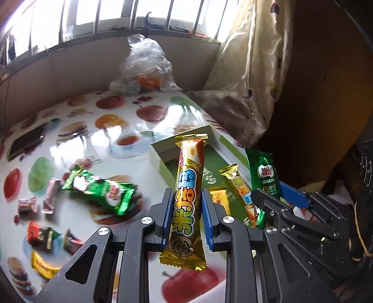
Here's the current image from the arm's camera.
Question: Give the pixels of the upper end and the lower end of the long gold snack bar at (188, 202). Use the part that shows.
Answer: (193, 132) and (181, 270)

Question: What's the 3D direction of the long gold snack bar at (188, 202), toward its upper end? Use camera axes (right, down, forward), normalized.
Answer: (0.08, -0.80, 0.60)

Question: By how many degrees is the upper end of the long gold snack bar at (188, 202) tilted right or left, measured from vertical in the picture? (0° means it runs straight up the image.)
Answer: 5 deg right

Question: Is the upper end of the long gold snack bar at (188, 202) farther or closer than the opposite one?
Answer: Farther

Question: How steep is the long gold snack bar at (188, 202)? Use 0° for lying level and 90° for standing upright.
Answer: 7 deg

